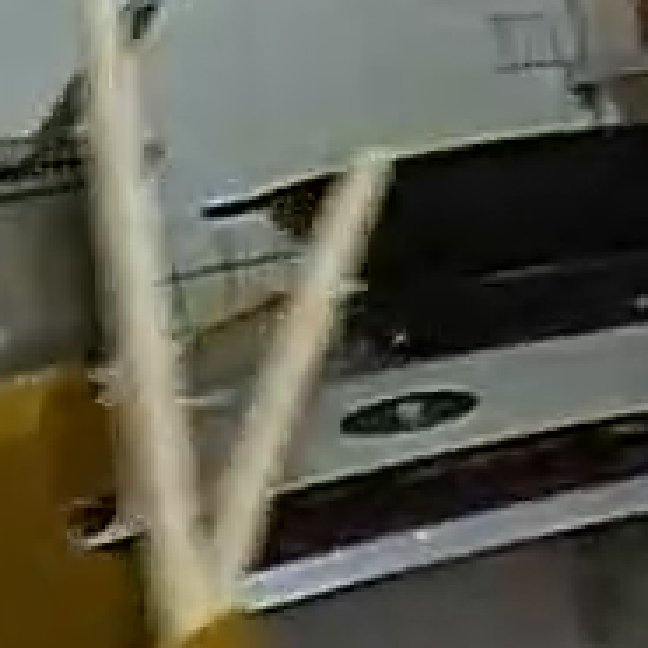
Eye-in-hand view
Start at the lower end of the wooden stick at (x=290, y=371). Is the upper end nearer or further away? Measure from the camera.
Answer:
further away
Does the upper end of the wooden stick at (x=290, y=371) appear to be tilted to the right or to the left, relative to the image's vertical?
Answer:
right
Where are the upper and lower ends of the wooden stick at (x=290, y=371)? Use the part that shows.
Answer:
(x=374, y=147) and (x=213, y=599)
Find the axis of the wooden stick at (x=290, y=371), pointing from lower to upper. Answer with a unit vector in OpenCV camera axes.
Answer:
[0.28, -0.91, 0.30]
